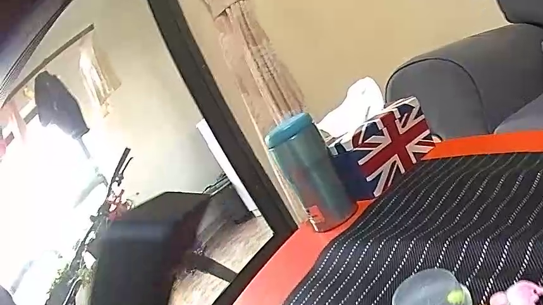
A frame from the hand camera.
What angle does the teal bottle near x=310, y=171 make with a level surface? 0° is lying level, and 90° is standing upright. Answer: 88°
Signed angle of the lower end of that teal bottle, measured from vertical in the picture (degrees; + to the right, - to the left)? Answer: 27
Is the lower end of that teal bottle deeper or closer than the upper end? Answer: deeper
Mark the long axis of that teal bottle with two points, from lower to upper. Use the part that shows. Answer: x=338, y=224 and x=284, y=118
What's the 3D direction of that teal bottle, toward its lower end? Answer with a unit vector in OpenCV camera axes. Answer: [0.50, 0.86, 0.10]
